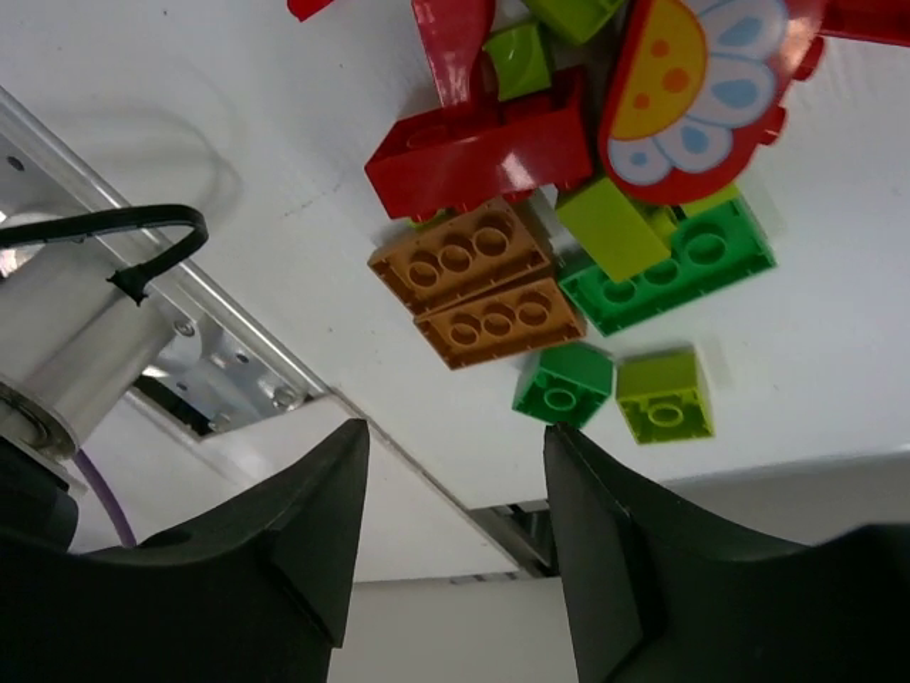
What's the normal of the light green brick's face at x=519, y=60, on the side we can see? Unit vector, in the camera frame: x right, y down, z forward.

x=-0.39, y=0.55, z=-0.74

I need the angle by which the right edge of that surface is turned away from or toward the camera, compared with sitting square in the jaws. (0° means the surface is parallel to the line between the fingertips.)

toward by 22 degrees

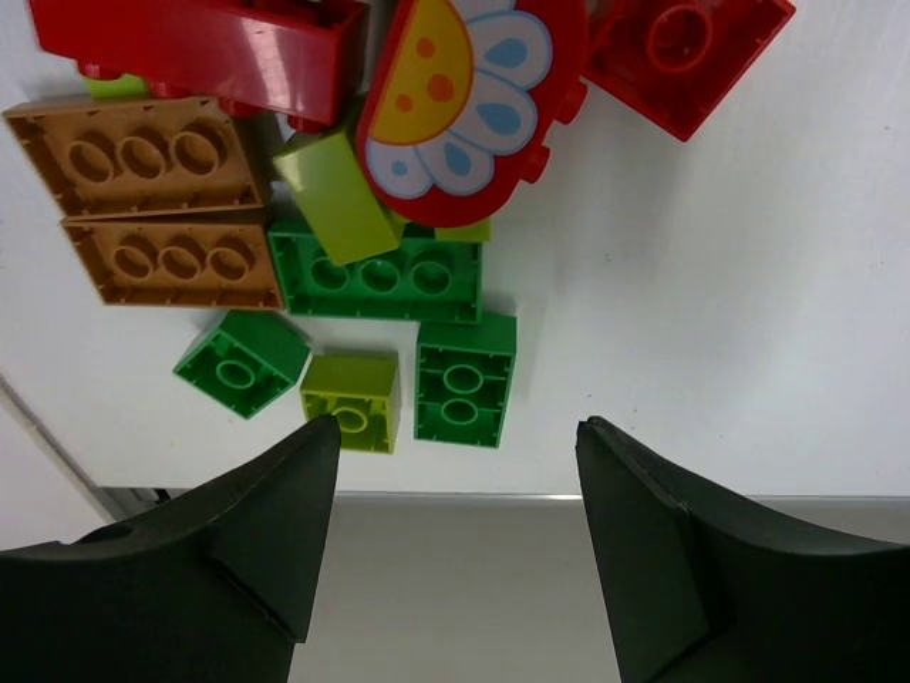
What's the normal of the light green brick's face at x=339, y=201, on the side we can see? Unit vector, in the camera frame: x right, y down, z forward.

x=-0.07, y=0.63, z=-0.77

